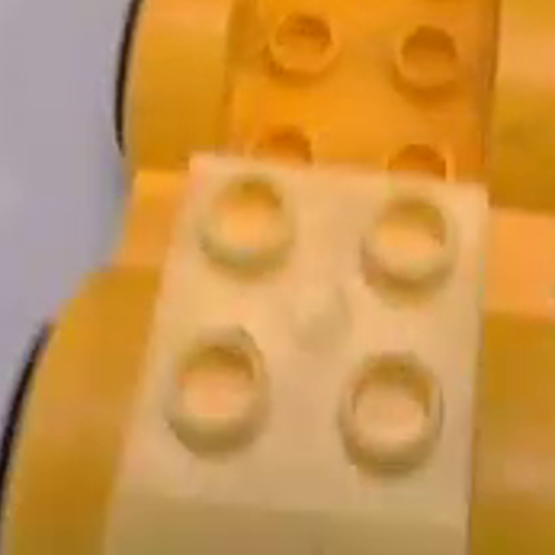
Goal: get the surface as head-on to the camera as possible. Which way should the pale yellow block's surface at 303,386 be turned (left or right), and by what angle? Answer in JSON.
{"turn": "right", "degrees": 2}

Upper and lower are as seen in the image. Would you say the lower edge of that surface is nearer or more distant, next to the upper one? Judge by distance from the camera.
nearer

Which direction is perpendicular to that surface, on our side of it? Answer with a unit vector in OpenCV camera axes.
(-0.06, -0.38, -0.92)

